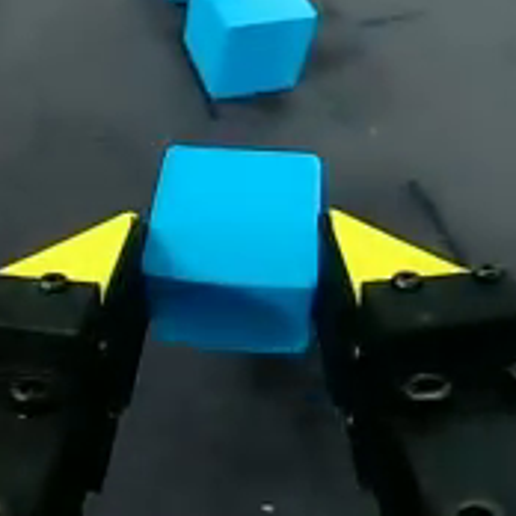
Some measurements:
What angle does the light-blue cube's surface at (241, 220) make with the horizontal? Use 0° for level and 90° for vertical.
13°

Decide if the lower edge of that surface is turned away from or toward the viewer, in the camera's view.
toward

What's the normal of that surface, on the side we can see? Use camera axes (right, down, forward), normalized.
x=-0.02, y=-0.55, z=-0.83

